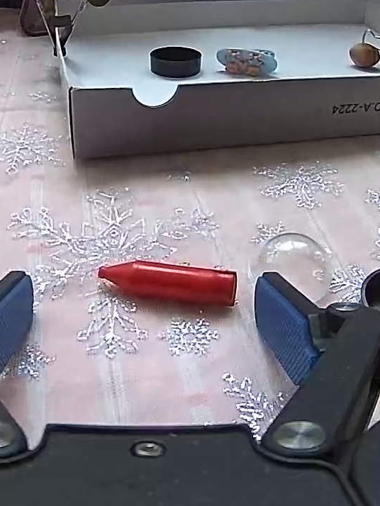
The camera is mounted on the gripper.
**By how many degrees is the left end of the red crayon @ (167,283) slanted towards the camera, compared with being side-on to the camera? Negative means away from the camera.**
-6

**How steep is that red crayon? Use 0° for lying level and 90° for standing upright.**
0 degrees

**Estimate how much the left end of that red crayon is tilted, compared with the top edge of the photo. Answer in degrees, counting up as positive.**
7

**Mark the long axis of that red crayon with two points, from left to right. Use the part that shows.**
(97,273) and (236,291)

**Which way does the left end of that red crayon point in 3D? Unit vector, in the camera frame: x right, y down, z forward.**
(-0.99, -0.12, 0.07)

